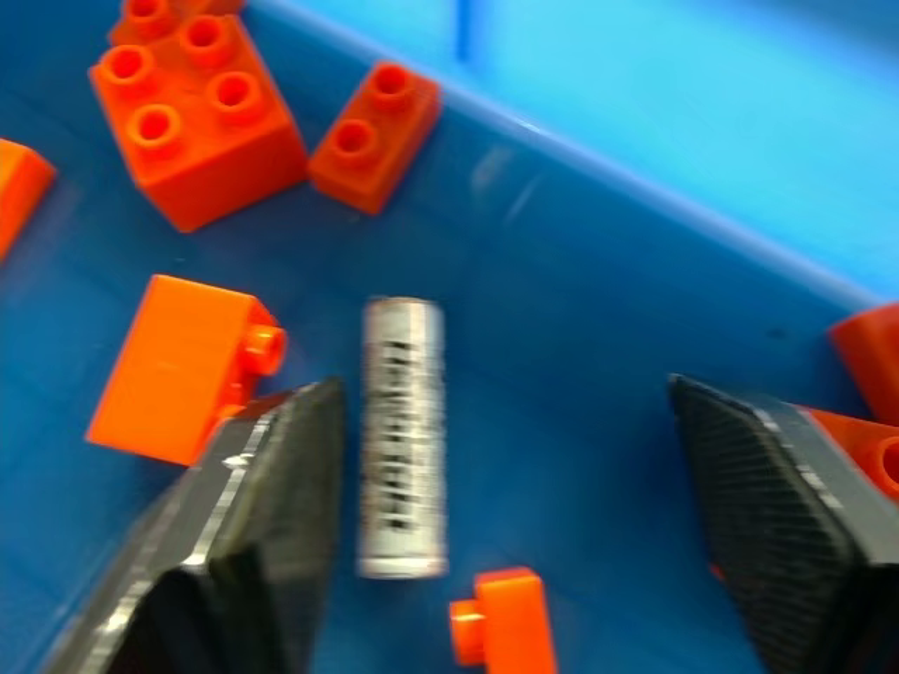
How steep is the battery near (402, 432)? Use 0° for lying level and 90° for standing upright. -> 4°
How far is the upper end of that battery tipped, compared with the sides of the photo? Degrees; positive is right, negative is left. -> 2
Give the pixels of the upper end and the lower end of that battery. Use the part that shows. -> (407, 298) and (397, 577)
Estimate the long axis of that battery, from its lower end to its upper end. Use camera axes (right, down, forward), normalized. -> (0.02, -0.97, 0.23)
